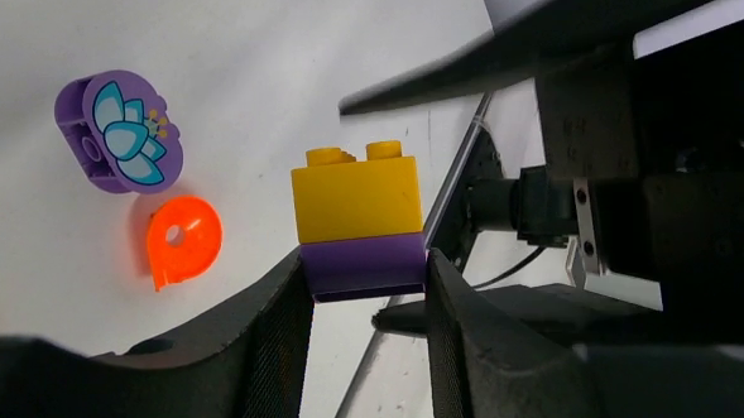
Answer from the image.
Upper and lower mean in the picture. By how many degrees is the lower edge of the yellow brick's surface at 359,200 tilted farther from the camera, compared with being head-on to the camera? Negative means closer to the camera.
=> 3
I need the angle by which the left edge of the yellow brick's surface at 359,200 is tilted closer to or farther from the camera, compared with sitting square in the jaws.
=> 0°
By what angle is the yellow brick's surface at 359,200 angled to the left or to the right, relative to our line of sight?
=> 4° left
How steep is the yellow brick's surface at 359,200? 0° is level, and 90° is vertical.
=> 55°
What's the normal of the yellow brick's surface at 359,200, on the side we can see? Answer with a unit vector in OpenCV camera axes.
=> (-0.04, 0.06, -1.00)
